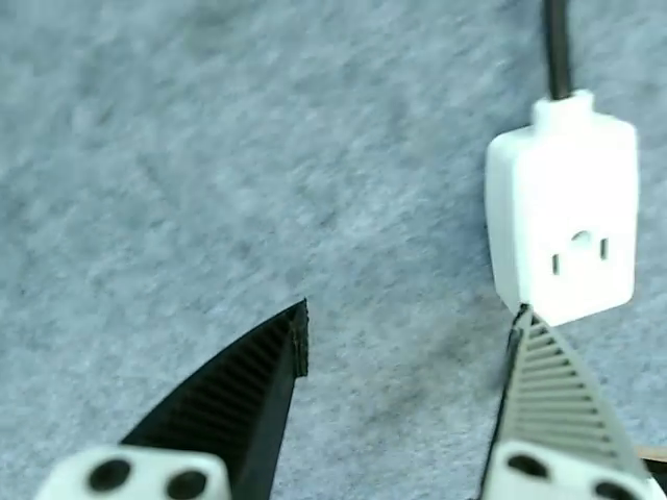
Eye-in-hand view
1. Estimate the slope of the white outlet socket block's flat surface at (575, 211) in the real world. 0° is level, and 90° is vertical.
5°
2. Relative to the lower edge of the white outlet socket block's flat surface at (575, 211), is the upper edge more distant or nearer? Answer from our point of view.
nearer
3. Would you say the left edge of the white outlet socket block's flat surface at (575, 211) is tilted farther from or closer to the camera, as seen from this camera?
closer
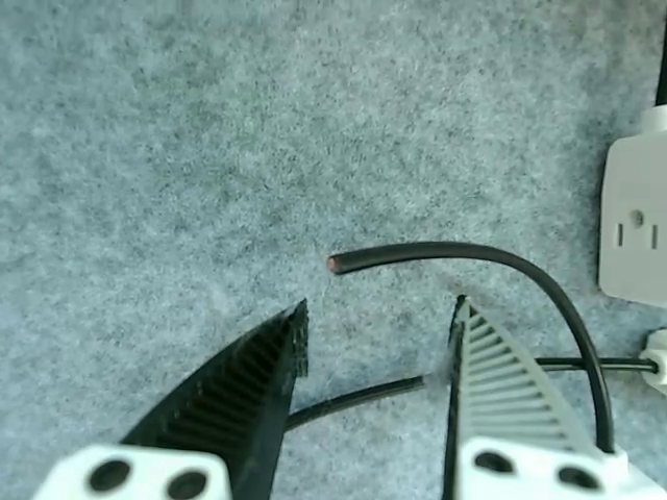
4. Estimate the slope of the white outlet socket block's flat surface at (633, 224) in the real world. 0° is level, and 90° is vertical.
86°
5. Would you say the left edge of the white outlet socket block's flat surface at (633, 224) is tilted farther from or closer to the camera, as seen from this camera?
farther
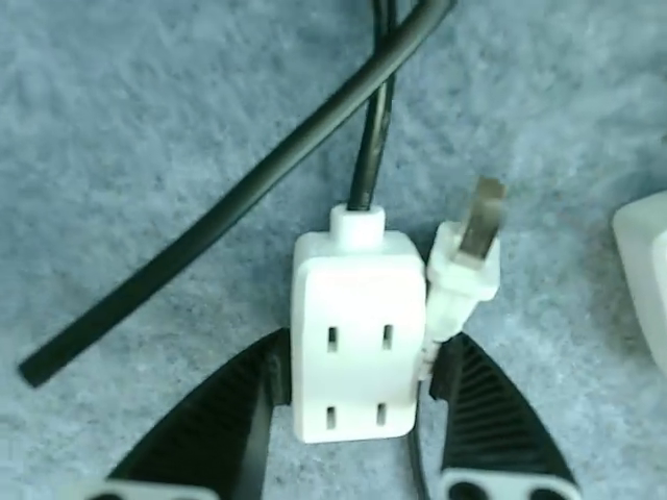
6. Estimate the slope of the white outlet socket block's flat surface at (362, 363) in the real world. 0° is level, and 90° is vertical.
7°
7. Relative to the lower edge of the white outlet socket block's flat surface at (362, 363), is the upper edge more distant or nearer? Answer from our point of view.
nearer
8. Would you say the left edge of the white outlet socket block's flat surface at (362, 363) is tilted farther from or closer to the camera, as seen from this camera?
closer
